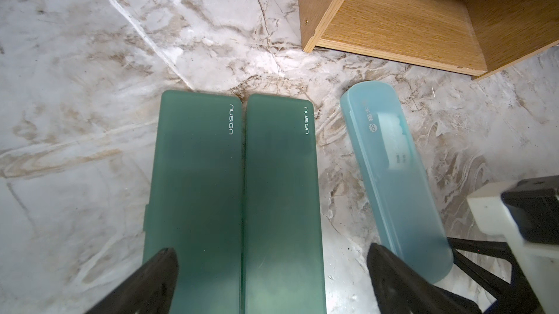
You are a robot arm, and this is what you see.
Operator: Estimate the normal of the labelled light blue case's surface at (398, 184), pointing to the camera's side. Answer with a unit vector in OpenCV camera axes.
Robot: [0.28, -0.19, -0.94]
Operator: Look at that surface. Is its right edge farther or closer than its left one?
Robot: farther
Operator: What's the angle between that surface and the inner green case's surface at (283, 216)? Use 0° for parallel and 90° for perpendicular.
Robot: 1 deg
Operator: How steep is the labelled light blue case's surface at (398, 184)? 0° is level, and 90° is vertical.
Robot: 1 deg
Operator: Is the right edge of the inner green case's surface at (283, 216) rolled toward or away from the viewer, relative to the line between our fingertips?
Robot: away
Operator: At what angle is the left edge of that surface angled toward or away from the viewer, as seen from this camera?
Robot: 19 deg toward
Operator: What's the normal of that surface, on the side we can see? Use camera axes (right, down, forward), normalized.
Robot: [0.30, -0.18, -0.94]
